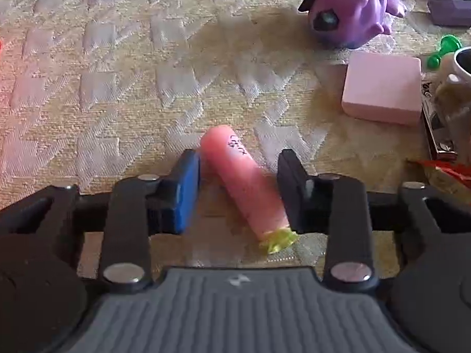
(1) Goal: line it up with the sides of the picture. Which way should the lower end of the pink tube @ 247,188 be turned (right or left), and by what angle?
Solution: Turn it left by 32 degrees.
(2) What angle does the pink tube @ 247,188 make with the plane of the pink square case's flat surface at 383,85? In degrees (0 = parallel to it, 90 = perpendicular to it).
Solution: 4 degrees.
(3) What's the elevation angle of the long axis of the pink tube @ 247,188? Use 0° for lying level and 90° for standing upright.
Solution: 7 degrees.
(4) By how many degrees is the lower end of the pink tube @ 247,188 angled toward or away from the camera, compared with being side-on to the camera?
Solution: Toward the camera by 31 degrees.
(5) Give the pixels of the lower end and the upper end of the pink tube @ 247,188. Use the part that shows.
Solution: 285,248 and 211,127
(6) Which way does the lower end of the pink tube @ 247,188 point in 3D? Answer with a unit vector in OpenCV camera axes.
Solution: x=0.43, y=0.73, z=-0.53
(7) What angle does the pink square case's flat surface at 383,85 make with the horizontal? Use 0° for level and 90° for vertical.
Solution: 4 degrees.
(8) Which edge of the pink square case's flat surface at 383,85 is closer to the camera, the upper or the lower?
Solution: The lower edge.
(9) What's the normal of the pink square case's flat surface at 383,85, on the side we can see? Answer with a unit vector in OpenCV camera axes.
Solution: x=-0.05, y=-0.51, z=-0.86
